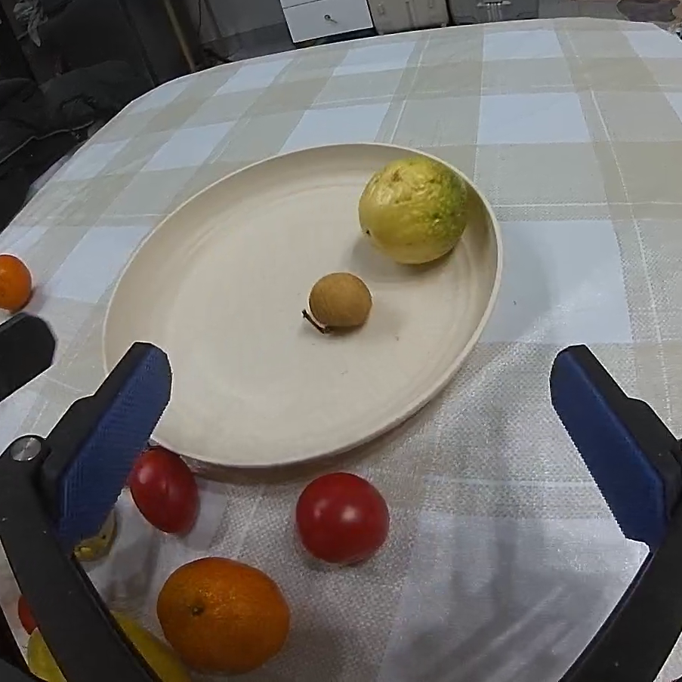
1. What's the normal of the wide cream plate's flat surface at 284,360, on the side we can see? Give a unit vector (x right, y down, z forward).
(-0.26, -0.56, -0.78)
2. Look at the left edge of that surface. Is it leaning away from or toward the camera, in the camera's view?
away
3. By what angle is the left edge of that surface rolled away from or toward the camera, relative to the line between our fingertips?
14 deg away
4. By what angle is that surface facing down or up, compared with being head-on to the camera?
35 deg up
